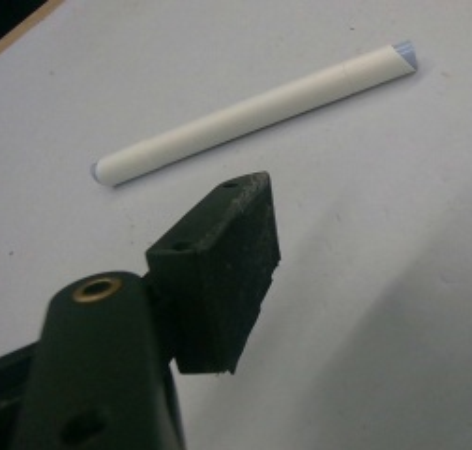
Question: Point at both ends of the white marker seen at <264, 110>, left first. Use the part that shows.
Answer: <93, 176> and <414, 53>

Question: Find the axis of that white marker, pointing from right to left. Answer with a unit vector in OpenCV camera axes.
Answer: x=-0.83, y=0.31, z=0.46

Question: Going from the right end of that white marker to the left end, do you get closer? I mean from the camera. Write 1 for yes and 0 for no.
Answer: 0

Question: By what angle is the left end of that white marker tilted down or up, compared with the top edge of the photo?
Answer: down by 21 deg

